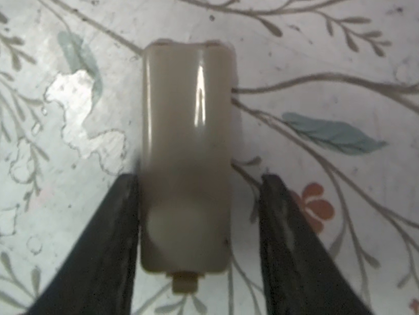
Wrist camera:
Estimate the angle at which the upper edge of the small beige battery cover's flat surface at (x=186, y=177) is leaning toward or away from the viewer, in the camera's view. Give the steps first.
Normal (right, down, forward): [0.01, 0.42, -0.91]
Result: 27 deg toward
